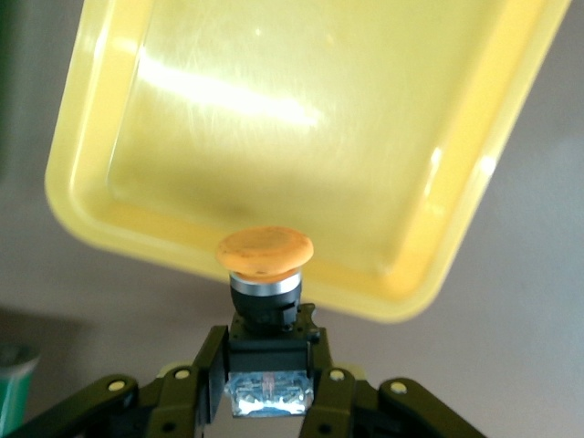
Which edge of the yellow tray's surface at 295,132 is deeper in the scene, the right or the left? right
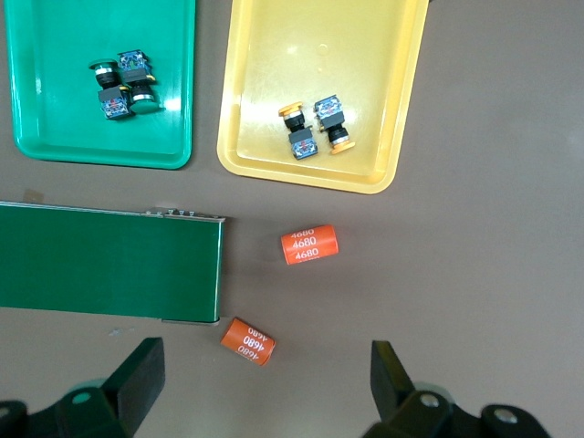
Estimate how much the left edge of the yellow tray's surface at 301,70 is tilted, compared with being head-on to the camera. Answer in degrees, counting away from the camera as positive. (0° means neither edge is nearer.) -2
